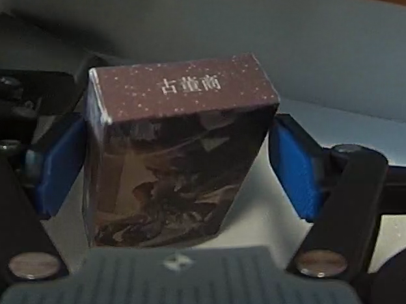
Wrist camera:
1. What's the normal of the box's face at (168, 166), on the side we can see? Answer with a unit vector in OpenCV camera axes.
x=0.32, y=0.74, z=-0.60
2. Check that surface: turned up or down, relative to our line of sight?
down
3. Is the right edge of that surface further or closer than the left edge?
further
